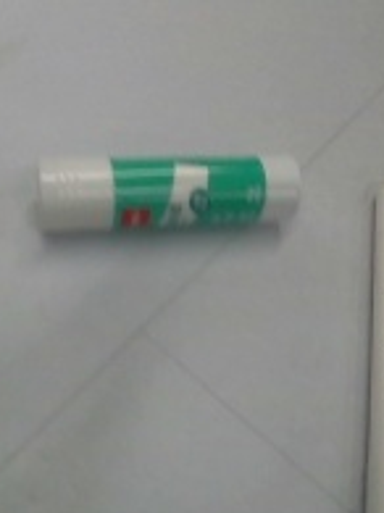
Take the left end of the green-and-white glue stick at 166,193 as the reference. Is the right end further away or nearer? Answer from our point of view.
Further away

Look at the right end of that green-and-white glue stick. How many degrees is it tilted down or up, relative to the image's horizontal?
Up by 1°

